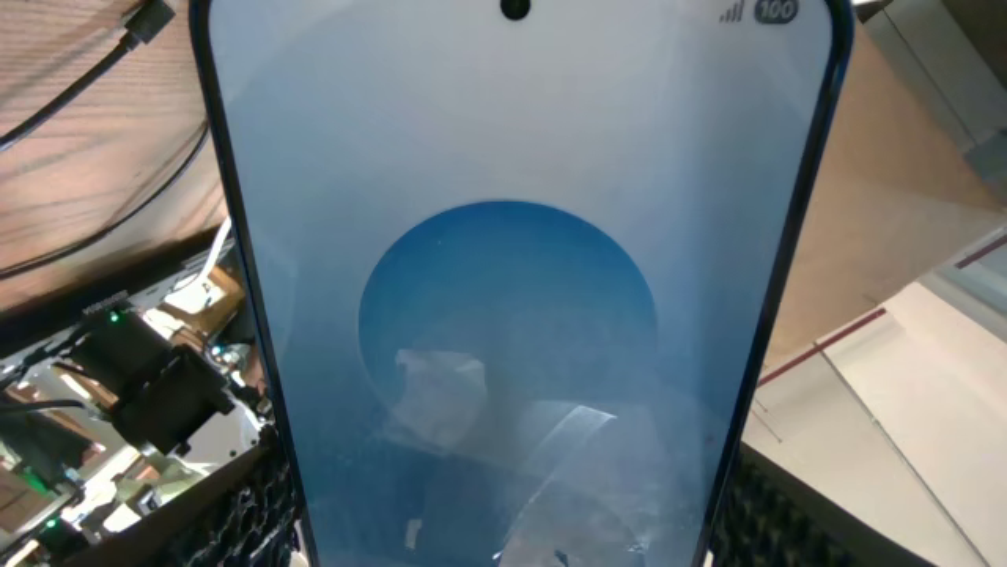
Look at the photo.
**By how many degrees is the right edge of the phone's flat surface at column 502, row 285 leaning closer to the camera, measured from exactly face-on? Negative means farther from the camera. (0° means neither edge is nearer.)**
4

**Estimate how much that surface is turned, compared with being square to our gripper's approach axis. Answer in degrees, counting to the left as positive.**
3

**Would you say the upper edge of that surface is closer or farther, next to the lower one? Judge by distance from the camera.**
Closer.

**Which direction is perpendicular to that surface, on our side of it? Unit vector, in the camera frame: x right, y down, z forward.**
(-0.06, 0.39, -0.92)

